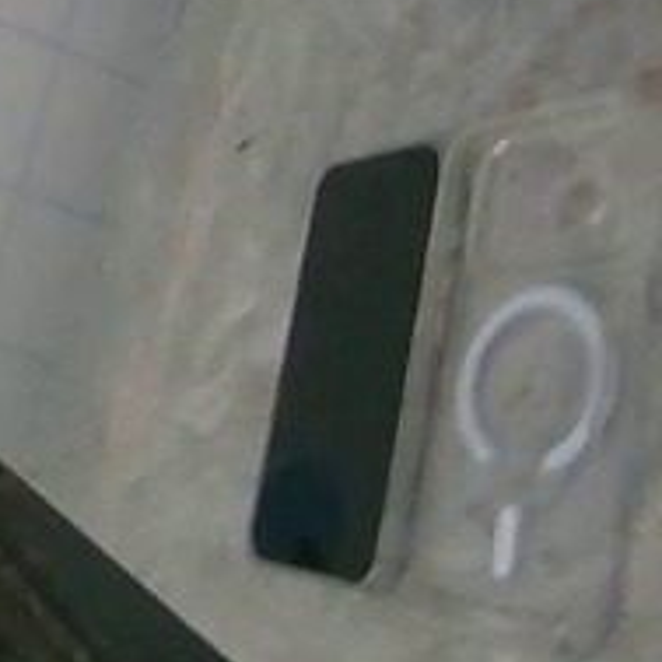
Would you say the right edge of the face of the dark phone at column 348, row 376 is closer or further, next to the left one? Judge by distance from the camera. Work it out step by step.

Normal (right, down, forward): (-0.80, -0.29, -0.52)
Result: Closer

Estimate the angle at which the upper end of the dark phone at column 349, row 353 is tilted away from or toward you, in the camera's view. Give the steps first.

Ends: upper column 384, row 140; lower column 313, row 574
Axis, lower to upper (right, down, forward): (0.19, -0.95, 0.24)
Result: Away by 13 deg

